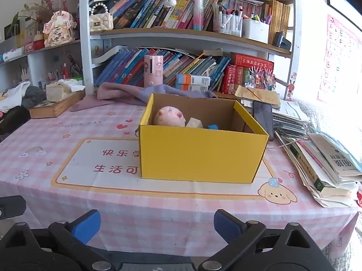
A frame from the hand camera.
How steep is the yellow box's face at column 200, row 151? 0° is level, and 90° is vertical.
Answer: 90°
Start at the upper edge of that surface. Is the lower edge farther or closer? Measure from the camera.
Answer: Farther
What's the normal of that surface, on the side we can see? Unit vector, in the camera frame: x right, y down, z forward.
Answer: [0.04, 0.47, -0.88]
